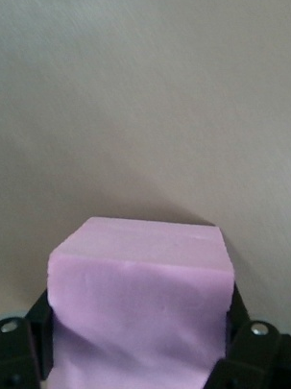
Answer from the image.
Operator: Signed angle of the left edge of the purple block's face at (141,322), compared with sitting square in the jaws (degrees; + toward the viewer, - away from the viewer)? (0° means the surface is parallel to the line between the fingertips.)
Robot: 0
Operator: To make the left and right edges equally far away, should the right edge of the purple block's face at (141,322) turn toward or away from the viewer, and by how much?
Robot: Turn it 5 degrees away from the viewer.
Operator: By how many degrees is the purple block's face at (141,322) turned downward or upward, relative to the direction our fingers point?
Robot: 3 degrees downward.
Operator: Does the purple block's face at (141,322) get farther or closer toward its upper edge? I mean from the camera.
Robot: Closer.
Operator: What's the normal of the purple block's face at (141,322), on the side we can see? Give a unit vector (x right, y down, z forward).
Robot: (-0.07, 0.22, -0.97)
